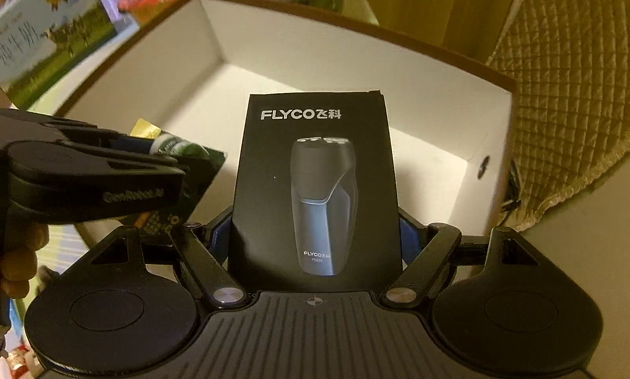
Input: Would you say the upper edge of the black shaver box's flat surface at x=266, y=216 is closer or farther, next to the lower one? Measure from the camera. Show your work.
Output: Normal (right, down, forward): [-0.06, -0.32, -0.95]
Result: farther
